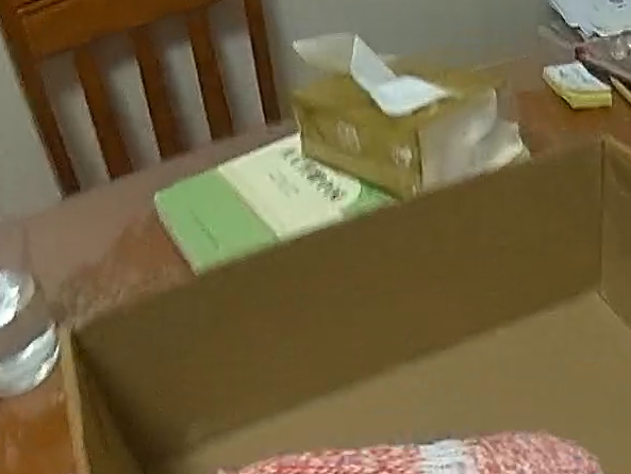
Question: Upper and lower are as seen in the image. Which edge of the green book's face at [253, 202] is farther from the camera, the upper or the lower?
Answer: The upper edge.

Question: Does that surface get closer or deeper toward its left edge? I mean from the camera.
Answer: Deeper.

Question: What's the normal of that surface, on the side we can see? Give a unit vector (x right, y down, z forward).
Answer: (-0.17, -0.80, -0.57)

